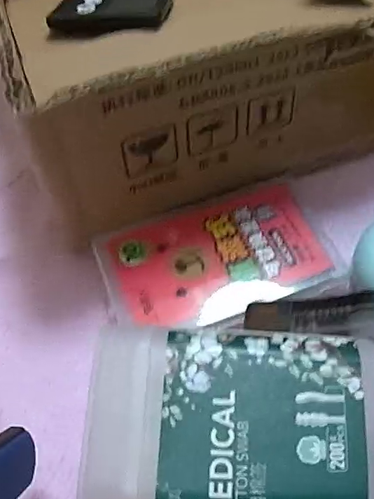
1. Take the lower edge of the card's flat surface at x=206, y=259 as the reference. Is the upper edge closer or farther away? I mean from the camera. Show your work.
Normal (right, down, forward): x=-0.04, y=-0.56, z=-0.83
Result: farther away
